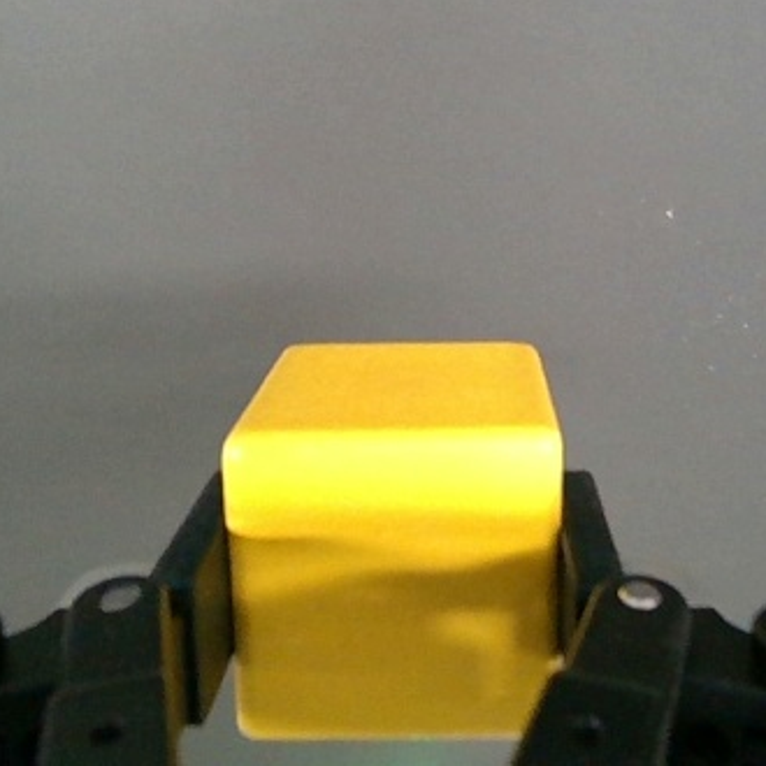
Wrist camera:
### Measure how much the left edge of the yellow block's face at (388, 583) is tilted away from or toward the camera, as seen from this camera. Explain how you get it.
Normal (right, down, forward): x=-0.10, y=0.26, z=-0.96
Result: Away by 6°

